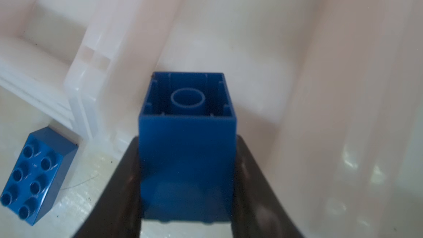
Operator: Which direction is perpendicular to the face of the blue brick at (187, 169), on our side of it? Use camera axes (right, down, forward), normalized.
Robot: (0.11, 0.48, -0.87)
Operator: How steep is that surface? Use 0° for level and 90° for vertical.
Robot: 18 degrees
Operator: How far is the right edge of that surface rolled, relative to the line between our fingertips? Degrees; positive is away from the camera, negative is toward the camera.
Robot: 0
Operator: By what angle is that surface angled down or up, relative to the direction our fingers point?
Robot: up by 21 degrees
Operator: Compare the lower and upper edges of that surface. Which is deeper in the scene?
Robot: lower
